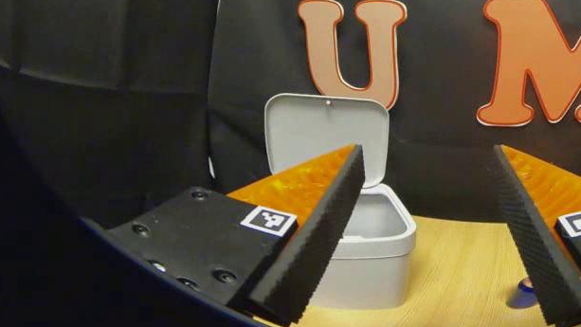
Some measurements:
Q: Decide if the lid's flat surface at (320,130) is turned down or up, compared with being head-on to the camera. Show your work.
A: Normal (right, down, forward): (-0.09, 0.47, -0.88)
Result: Down.
